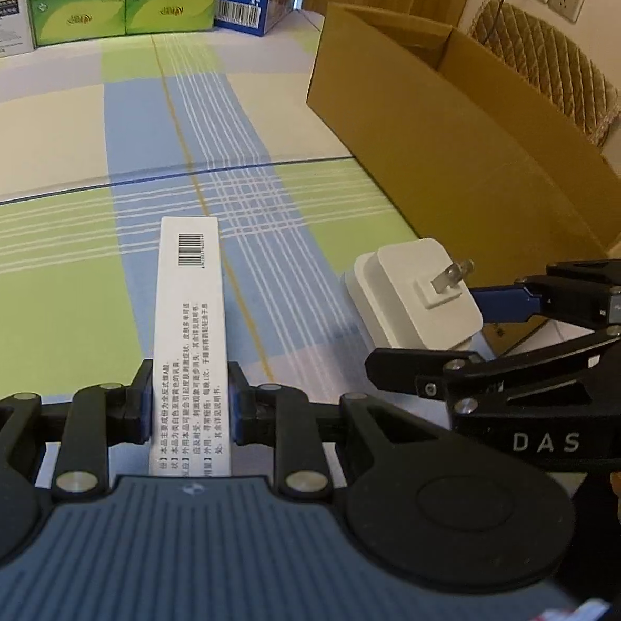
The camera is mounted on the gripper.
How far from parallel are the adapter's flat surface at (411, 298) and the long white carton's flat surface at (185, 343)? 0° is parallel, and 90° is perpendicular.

13 degrees

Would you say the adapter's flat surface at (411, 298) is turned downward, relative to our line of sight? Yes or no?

No

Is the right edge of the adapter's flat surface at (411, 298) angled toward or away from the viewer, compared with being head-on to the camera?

Away

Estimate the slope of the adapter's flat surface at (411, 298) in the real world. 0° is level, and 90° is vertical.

9 degrees

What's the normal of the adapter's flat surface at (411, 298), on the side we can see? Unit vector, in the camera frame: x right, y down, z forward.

(0.45, -0.43, -0.78)

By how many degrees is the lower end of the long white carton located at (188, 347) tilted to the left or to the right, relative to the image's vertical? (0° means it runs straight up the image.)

0 degrees

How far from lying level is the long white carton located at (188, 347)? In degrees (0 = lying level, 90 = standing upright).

3 degrees

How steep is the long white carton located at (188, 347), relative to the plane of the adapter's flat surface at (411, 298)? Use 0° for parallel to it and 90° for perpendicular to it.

5 degrees

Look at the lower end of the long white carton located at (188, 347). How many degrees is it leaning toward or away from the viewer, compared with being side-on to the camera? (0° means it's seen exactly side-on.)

29 degrees toward

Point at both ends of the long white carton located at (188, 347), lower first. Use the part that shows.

(189, 477) and (188, 216)

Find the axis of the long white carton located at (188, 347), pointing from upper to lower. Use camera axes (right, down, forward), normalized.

(0.17, 0.85, -0.49)

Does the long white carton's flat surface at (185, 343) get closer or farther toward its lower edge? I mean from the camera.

Closer

